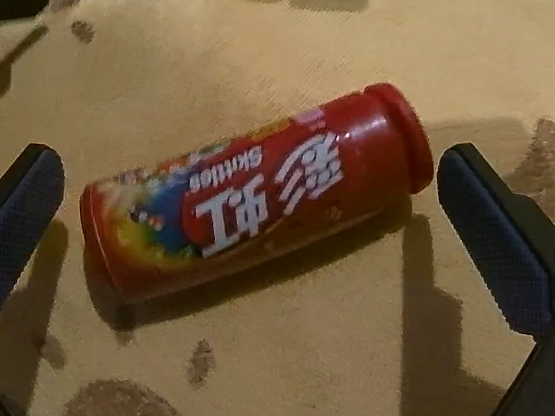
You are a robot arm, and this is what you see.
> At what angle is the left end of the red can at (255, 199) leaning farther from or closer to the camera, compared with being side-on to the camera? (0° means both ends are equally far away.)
4 deg closer.
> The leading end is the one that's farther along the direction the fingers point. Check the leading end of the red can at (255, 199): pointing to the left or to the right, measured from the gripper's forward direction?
Right.
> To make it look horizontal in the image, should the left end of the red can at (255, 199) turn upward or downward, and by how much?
Turn it 22 deg up.
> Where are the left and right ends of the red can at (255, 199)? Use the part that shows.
(85, 258) and (420, 123)
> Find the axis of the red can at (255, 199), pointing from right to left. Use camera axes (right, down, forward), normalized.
[-0.91, 0.39, -0.09]
